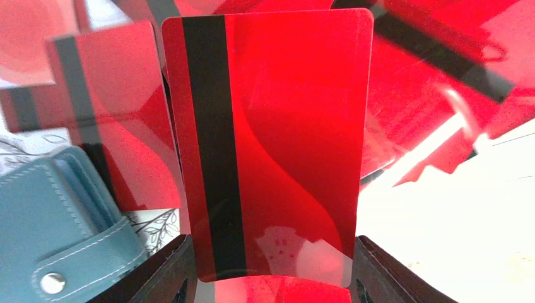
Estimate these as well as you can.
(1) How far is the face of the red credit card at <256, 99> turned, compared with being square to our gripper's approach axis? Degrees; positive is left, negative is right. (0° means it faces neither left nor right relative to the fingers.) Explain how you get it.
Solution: Normal (right, down, forward): x=0.01, y=0.33, z=-0.95
Fingers: x=0.02, y=-0.42, z=0.91
Result: -2
